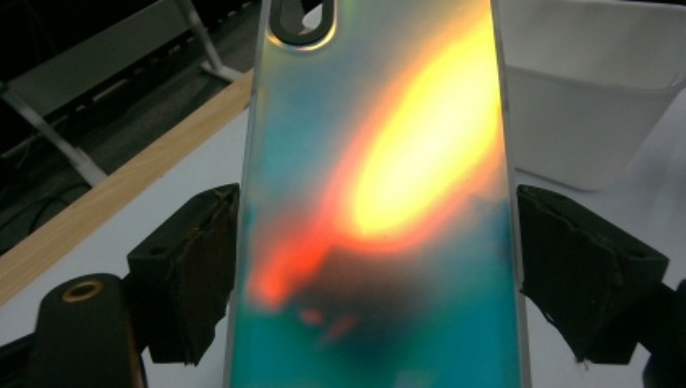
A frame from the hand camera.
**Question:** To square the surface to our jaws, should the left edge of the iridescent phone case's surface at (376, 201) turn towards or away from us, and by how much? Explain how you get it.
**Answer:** Normal (right, down, forward): (0.00, -0.22, -0.98)
Line between the fingertips: (1.00, 0.00, 0.00)
Result: 0 degrees.

